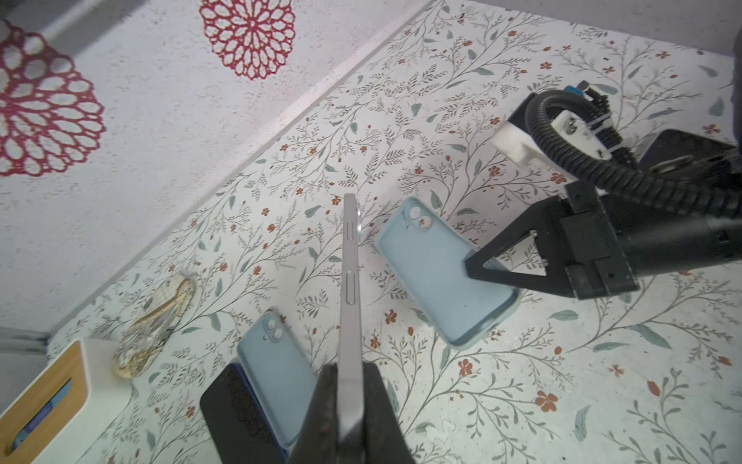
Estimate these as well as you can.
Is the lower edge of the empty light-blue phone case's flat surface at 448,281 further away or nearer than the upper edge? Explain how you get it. Normal (right, down, forward): x=-0.17, y=-0.59, z=-0.79
Result: Nearer
